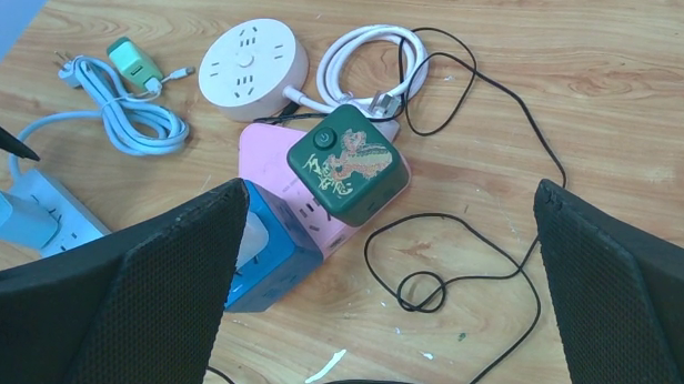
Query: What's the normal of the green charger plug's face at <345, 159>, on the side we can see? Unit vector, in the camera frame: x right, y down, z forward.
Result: (-0.26, -0.22, -0.94)
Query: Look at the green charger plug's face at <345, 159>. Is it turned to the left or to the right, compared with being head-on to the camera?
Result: left
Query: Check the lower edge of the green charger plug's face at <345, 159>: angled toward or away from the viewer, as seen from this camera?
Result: toward
